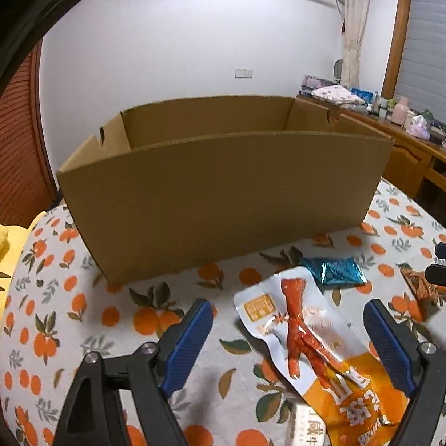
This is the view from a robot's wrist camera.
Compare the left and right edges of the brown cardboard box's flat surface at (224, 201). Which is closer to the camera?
left

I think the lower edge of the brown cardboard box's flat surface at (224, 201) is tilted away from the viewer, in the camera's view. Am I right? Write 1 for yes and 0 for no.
1

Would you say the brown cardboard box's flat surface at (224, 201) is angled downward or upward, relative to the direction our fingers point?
down

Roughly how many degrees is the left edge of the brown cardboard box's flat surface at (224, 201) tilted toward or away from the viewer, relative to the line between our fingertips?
26 degrees toward

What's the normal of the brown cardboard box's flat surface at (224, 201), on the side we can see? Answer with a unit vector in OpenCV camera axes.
[0.25, 0.64, -0.73]

